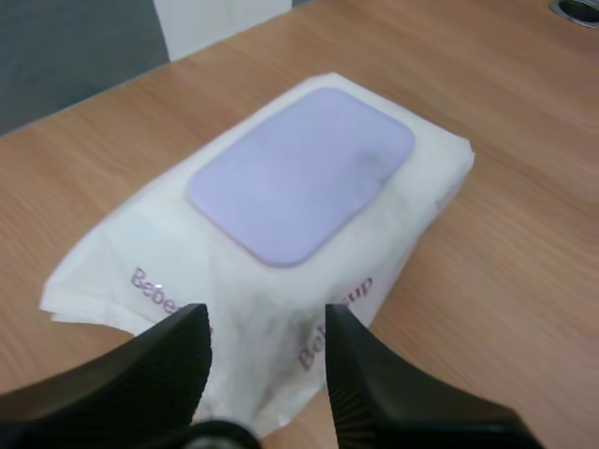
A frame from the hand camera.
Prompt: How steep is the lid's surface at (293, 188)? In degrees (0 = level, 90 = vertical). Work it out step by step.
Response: Normal (right, down, forward): x=-0.04, y=-0.54, z=-0.84
Up: x=0.09, y=-0.53, z=-0.85
Result: 8°

